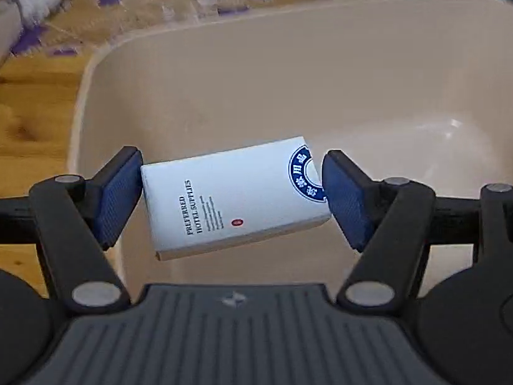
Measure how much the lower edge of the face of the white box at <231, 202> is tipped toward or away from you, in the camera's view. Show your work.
Normal (right, down, forward): (0.08, -0.31, -0.95)
Result: Toward by 17°
